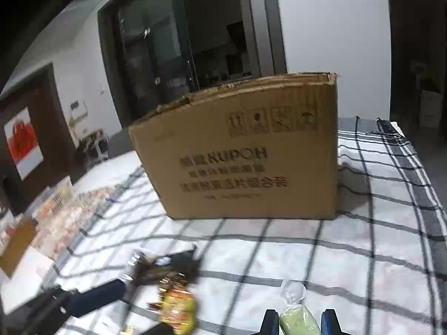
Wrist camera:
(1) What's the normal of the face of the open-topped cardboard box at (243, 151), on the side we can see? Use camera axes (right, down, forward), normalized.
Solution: (-0.38, 0.50, -0.78)
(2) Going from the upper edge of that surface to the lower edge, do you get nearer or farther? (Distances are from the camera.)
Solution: farther
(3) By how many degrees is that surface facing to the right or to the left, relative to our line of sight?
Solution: left by 21 degrees
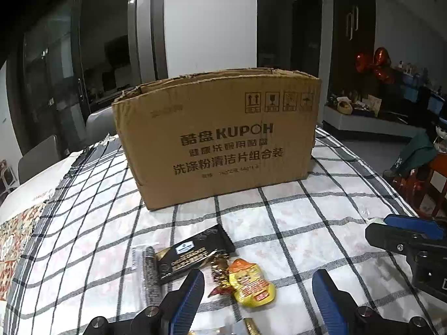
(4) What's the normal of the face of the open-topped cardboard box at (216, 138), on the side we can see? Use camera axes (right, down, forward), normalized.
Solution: (0.18, 0.52, -0.84)
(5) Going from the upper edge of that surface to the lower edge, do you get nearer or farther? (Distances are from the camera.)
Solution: farther
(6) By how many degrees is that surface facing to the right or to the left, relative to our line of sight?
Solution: right by 9 degrees
